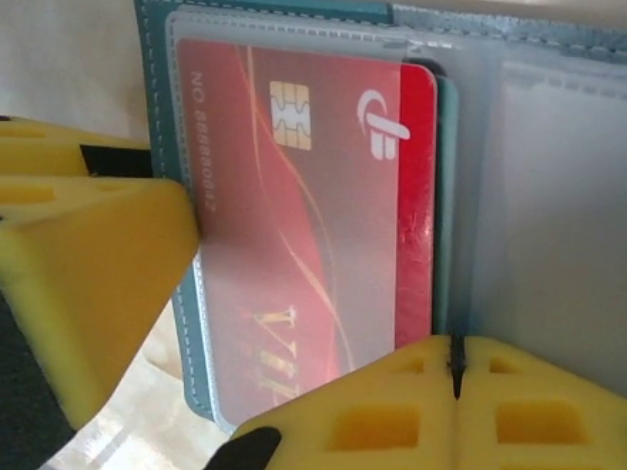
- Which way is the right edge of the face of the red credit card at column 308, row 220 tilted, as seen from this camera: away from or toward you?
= Toward me
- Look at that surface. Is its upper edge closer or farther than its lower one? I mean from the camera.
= Closer
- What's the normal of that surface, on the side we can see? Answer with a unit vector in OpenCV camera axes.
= (-0.64, 0.37, -0.67)
